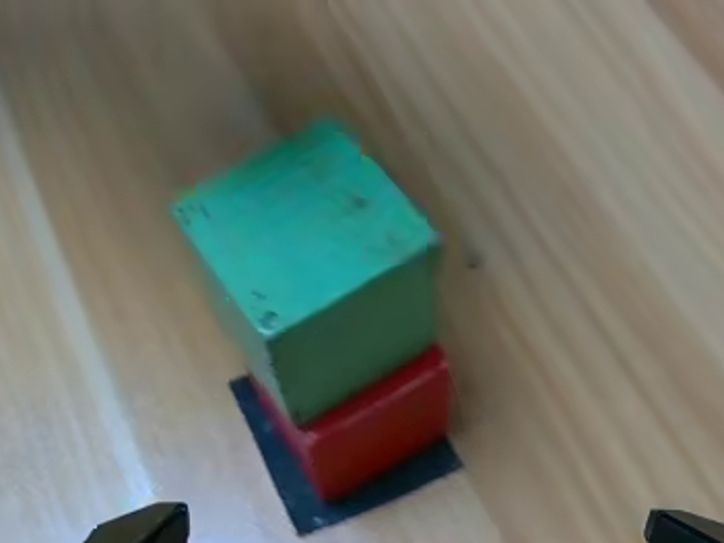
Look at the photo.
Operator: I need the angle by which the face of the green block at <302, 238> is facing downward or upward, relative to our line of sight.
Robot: 40 degrees up
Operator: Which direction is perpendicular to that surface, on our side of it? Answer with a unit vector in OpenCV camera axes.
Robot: (-0.08, -0.61, -0.78)
